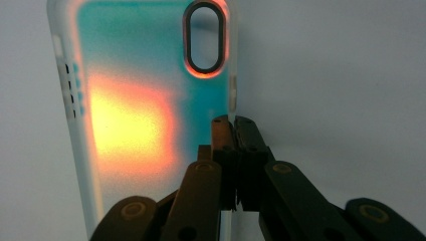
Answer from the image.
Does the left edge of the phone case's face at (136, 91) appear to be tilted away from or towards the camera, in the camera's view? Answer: away
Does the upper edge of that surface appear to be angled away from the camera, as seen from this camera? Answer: no
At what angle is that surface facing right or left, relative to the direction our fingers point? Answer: left by 7°
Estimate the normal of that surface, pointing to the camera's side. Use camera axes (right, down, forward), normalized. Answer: x=-0.11, y=0.25, z=-0.96
